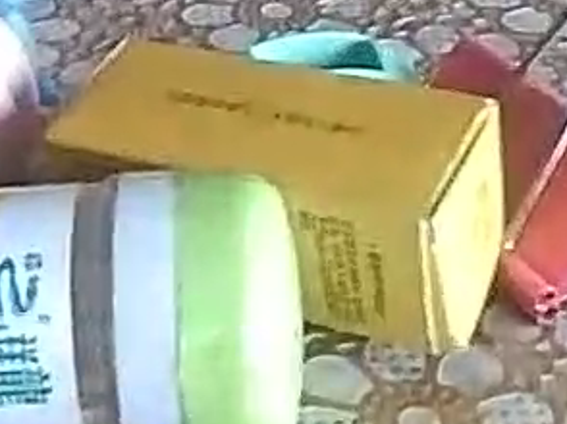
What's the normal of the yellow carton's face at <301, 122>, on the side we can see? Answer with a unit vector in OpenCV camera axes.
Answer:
[-0.14, -0.72, -0.68]
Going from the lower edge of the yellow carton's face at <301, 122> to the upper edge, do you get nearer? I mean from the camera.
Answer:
no
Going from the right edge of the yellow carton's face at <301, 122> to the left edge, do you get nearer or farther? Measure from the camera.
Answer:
farther
